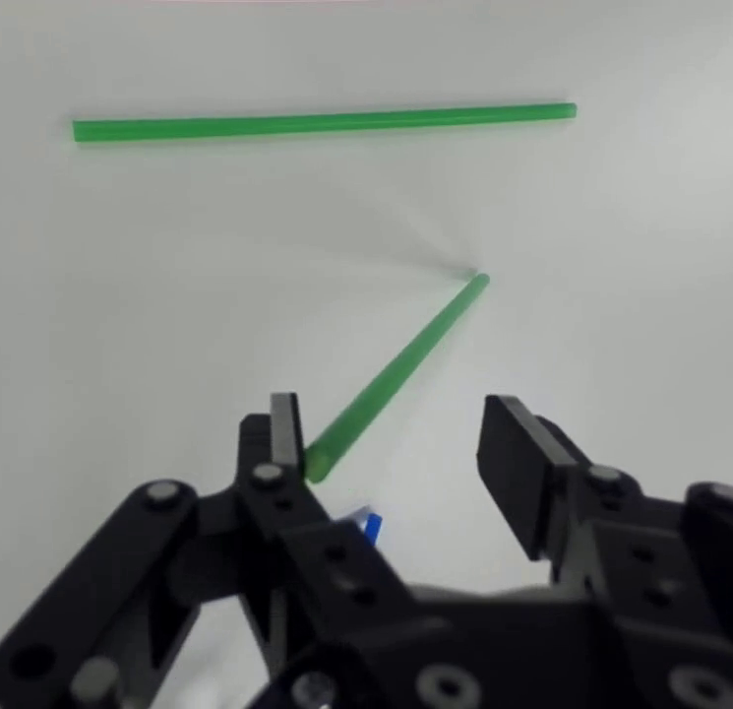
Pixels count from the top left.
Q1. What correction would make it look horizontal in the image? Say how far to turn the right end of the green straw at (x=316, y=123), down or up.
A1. Turn it 2 degrees down.

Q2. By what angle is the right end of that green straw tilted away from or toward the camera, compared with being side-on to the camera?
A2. 26 degrees away.

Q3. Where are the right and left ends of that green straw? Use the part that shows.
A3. (x=576, y=111) and (x=73, y=133)

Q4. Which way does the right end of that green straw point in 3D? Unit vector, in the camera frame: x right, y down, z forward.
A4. x=0.89, y=-0.14, z=0.43

